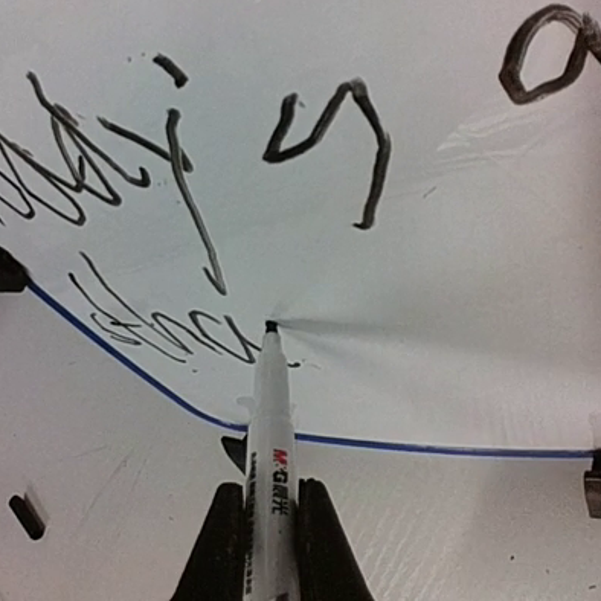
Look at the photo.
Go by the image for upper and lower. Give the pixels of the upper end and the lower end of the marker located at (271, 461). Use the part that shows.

(271, 322) and (271, 600)

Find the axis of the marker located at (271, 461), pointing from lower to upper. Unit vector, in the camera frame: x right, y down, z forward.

(-0.05, -0.53, 0.85)

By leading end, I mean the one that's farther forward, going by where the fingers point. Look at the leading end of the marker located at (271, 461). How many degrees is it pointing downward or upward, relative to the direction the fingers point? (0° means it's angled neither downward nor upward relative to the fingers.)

1° downward

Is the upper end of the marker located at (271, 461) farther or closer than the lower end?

Farther

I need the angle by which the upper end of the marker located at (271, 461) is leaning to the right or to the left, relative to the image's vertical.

0°

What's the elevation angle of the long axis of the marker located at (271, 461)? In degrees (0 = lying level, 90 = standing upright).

27°

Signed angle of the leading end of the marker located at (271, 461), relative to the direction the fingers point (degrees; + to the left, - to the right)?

0

